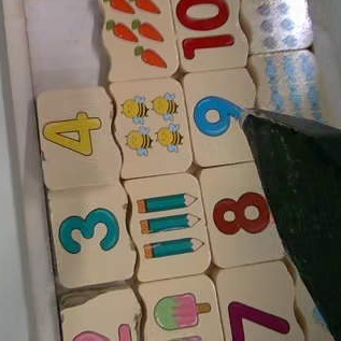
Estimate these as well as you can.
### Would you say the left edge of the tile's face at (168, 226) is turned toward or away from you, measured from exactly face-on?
toward

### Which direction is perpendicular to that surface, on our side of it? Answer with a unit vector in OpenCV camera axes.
[0.28, 0.03, -0.96]

